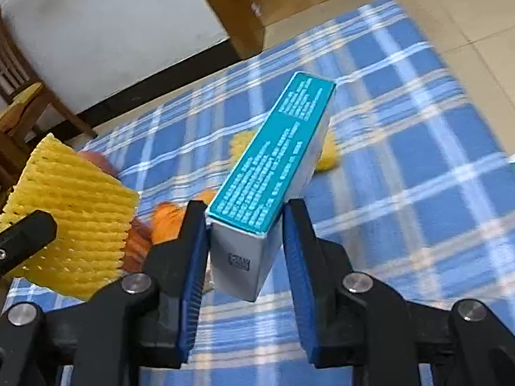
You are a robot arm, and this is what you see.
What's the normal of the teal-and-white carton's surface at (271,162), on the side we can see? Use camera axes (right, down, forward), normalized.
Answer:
(0.04, -0.59, -0.80)
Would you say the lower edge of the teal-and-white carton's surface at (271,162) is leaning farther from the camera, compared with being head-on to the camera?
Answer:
Nope.
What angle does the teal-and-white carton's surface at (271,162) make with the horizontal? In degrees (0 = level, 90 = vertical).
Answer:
30°.
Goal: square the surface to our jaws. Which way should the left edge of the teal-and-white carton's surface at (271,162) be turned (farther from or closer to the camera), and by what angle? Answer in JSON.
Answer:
{"turn": "none", "degrees": 0}
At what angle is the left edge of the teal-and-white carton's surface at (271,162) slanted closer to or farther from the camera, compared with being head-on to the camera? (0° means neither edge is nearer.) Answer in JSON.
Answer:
{"direction": "closer", "degrees": 5}
